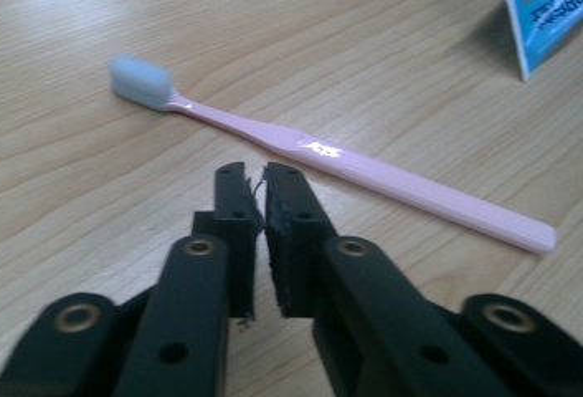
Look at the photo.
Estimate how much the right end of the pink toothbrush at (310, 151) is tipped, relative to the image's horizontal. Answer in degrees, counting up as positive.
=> -20
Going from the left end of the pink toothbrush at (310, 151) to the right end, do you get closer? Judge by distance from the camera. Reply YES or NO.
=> NO
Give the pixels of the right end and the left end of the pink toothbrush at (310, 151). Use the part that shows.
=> (556, 244) and (107, 76)
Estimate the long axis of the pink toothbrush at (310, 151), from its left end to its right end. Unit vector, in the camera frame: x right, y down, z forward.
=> (0.93, 0.36, 0.11)
